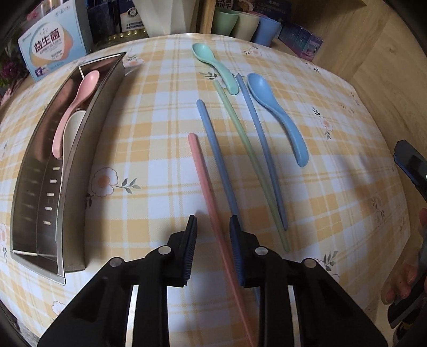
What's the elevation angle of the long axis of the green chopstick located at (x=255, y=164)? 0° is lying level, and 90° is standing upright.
1°.

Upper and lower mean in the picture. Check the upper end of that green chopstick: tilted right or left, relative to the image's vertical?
Left.

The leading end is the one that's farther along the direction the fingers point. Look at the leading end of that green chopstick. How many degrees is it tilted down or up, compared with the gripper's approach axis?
54° up.

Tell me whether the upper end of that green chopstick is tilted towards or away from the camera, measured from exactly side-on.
Away.

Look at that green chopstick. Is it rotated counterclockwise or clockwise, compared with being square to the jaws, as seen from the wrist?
Counterclockwise.

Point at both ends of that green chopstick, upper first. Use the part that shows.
(x=214, y=80) and (x=288, y=251)

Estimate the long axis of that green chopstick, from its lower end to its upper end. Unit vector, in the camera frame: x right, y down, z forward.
[-0.30, -0.89, 0.34]

